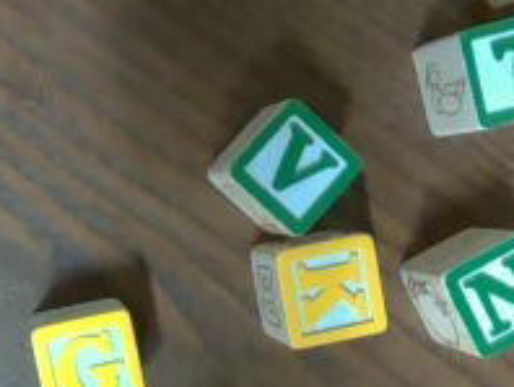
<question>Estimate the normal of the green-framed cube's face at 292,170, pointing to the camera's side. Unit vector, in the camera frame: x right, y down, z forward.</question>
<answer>[0.27, -0.01, -0.96]</answer>
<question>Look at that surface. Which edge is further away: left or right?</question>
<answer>right</answer>
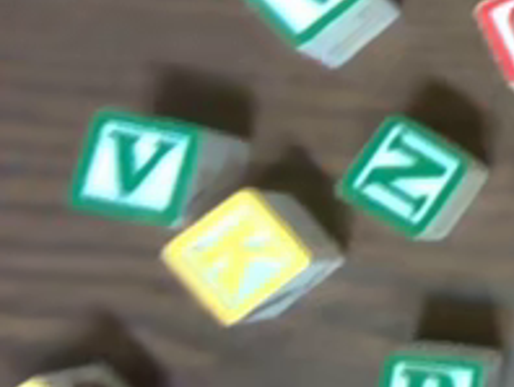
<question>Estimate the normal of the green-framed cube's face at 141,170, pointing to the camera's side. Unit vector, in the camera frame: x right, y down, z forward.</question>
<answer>[-0.40, -0.06, -0.91]</answer>
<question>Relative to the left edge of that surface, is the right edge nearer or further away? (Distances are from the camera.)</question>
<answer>nearer</answer>
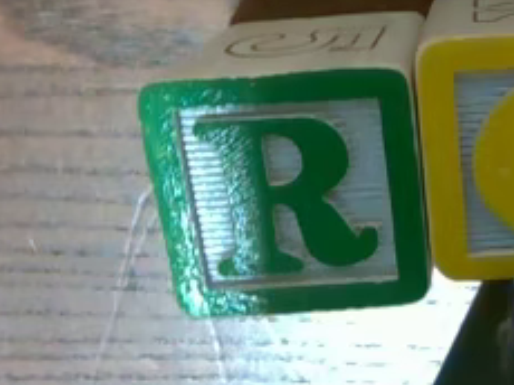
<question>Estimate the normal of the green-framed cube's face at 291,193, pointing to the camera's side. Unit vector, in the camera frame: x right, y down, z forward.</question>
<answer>[-0.29, 0.44, -0.85]</answer>
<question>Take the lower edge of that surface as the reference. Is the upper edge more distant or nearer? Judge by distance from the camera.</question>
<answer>nearer</answer>
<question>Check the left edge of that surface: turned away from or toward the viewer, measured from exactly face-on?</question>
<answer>away</answer>
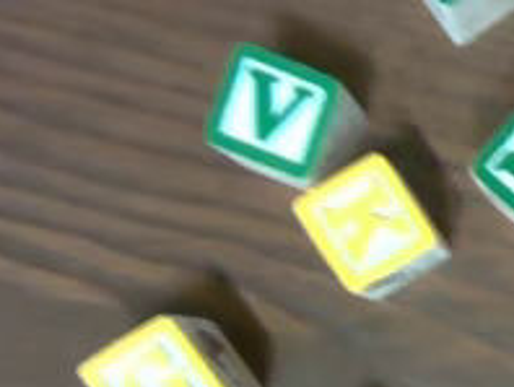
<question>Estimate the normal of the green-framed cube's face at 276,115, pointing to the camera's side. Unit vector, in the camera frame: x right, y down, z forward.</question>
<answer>[-0.33, -0.16, -0.93]</answer>
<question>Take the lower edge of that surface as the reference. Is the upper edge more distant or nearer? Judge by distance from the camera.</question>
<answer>more distant</answer>
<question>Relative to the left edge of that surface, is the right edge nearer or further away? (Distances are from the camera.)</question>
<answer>nearer</answer>
